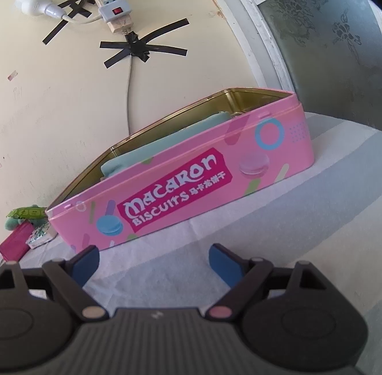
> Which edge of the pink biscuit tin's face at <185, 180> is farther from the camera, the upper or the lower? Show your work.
Normal (right, down, forward): x=0.05, y=0.44, z=-0.90
Result: The lower edge
